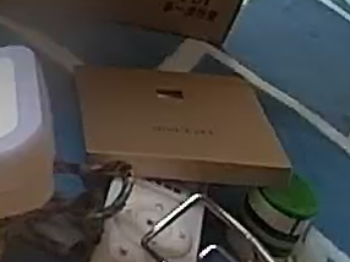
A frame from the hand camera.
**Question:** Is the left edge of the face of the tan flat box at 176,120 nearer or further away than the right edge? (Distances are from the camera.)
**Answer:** nearer

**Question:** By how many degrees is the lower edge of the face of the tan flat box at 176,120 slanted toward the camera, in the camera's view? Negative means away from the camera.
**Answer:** 65

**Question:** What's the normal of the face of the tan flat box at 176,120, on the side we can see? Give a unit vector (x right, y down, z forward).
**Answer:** [0.12, -0.89, -0.43]

